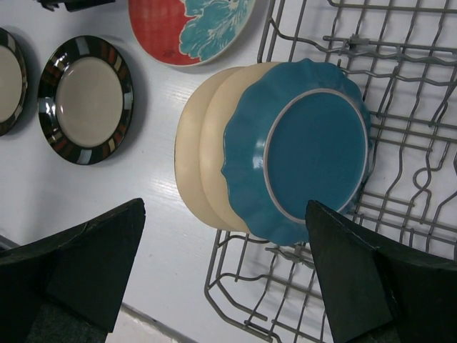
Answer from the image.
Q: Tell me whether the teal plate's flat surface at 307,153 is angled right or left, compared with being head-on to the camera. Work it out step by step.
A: Normal (right, down, forward): x=0.41, y=0.15, z=-0.90
Result: right
